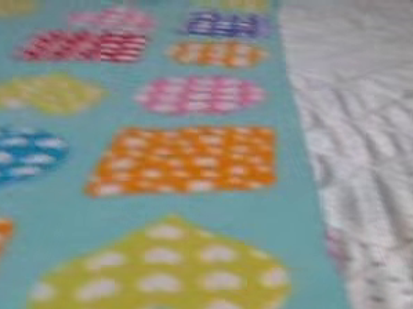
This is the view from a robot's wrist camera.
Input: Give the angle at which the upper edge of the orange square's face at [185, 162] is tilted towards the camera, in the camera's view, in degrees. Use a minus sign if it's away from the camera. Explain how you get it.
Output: Normal (right, down, forward): (-0.08, -0.93, -0.35)
Result: -69
